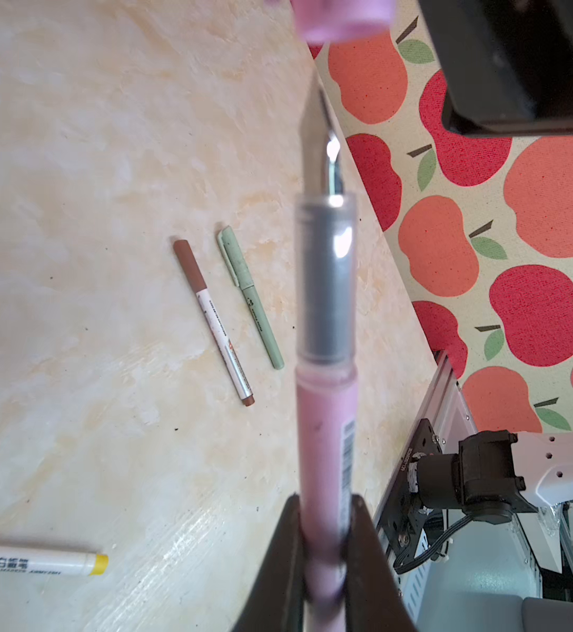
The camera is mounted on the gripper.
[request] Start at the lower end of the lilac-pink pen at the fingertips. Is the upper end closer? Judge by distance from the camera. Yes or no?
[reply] yes
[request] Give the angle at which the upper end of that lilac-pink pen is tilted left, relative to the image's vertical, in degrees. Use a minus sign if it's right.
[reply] 1
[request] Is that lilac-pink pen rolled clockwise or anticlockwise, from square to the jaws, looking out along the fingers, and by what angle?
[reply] anticlockwise by 1 degree
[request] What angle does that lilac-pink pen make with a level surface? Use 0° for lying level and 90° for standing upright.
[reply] 26 degrees
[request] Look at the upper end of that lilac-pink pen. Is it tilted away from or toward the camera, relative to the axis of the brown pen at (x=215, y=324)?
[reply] toward
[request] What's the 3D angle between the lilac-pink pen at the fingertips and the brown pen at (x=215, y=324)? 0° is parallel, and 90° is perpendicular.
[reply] 25 degrees
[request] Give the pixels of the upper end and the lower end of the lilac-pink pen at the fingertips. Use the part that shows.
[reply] (x=318, y=77) and (x=330, y=630)
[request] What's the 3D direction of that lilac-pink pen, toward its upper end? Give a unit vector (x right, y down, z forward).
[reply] [-0.06, -0.93, -0.35]
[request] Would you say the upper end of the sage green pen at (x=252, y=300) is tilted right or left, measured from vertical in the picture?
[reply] left
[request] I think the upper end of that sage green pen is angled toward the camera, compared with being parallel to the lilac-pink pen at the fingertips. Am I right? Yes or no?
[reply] no
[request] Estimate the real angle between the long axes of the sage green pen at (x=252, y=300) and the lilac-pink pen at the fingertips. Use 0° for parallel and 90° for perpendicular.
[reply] 25 degrees
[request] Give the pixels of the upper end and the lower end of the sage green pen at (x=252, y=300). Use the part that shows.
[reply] (x=222, y=228) and (x=281, y=368)
